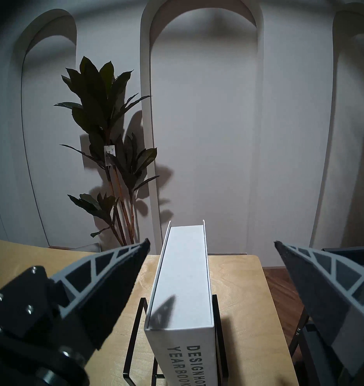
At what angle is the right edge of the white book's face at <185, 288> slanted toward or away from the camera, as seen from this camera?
Toward by 7°
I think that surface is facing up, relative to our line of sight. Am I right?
Yes
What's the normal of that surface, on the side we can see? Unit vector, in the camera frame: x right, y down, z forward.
[-0.05, -0.96, -0.28]
